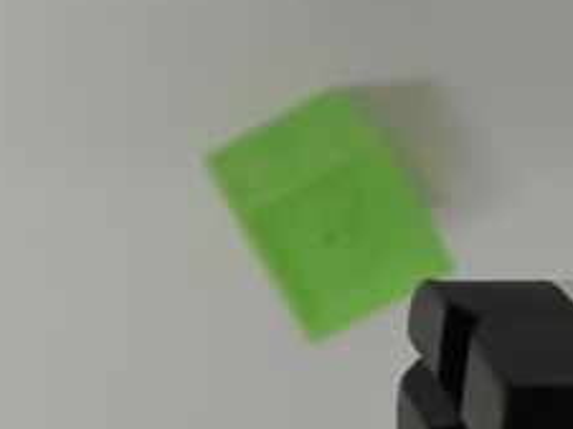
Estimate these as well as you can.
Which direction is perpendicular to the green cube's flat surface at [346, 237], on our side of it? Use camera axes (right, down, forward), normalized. x=0.25, y=0.32, z=-0.91
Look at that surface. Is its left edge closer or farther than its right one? closer
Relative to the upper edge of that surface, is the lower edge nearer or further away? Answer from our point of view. further away
